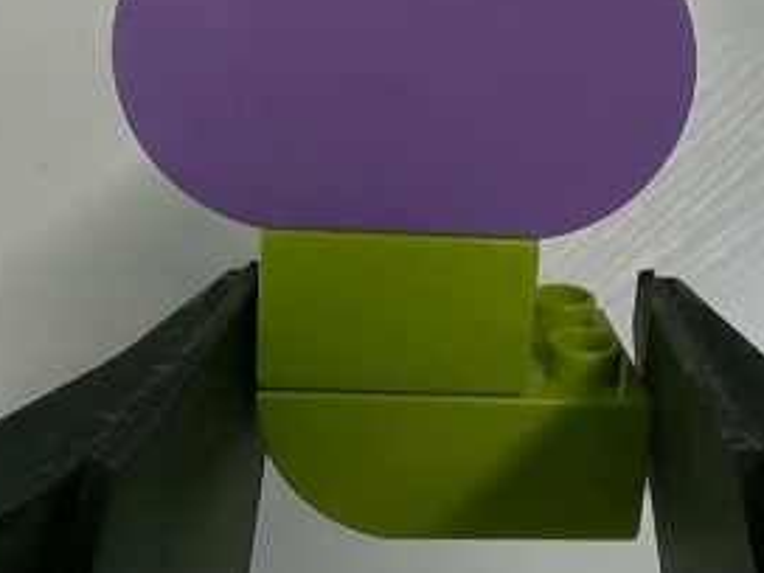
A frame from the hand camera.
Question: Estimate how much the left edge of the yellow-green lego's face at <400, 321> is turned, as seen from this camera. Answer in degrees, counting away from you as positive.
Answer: -2

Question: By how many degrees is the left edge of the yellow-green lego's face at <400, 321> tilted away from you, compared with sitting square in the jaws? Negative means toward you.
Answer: -7

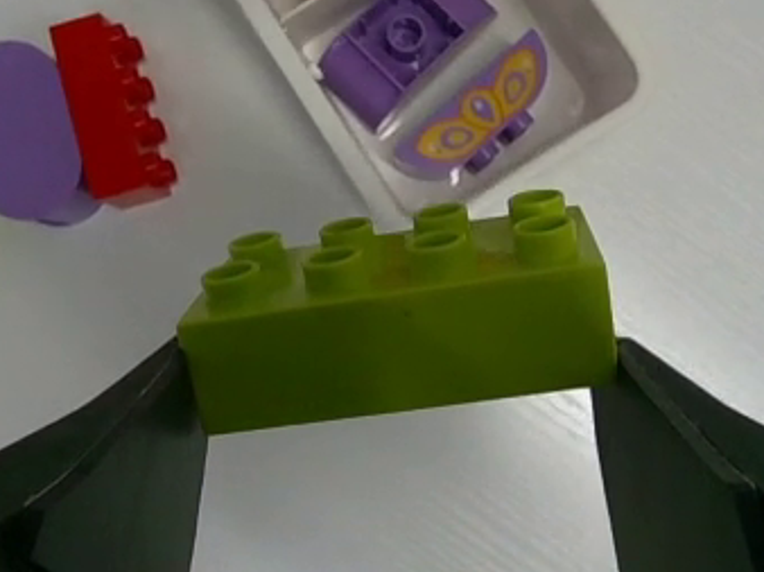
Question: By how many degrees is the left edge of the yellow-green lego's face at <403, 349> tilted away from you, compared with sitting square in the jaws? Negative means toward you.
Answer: 3

